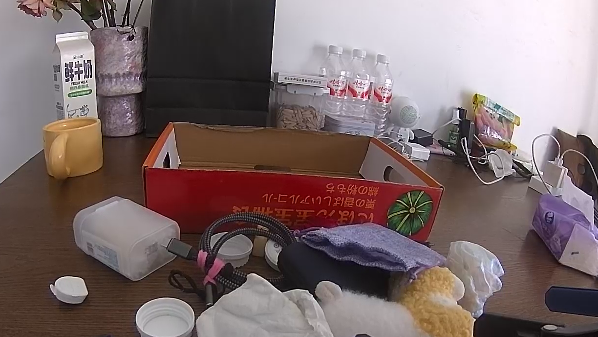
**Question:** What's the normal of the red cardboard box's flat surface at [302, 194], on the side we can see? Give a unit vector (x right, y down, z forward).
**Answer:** (0.20, 0.36, -0.91)

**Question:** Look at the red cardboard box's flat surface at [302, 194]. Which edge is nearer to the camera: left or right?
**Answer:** The left edge.

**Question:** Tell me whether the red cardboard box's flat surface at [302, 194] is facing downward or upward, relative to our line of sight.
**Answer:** Downward.

